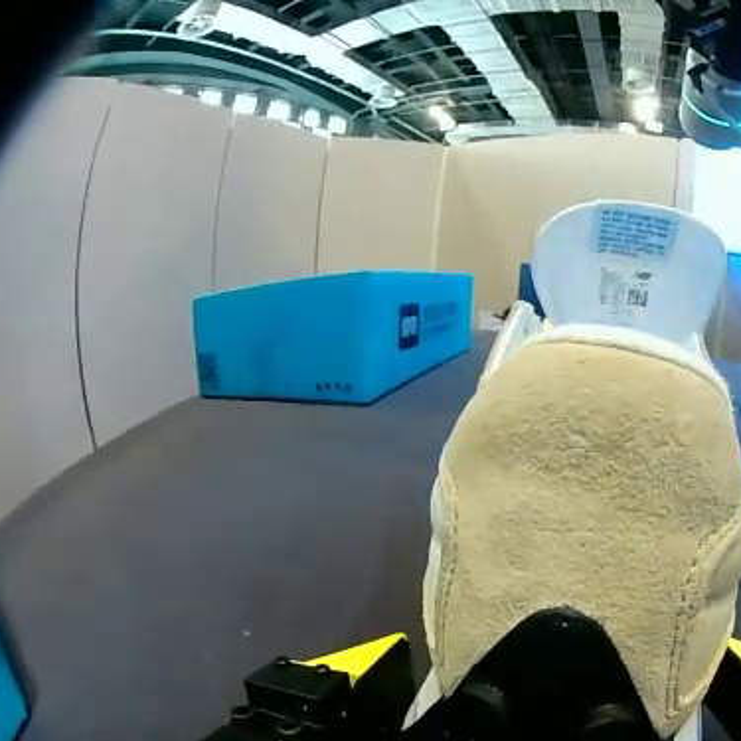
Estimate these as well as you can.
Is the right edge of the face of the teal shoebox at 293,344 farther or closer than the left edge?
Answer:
Closer.
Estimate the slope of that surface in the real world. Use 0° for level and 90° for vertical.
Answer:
88°.
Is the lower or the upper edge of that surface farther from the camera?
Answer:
Lower.
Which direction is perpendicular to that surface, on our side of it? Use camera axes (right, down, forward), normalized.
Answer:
(-0.49, 0.23, -0.84)
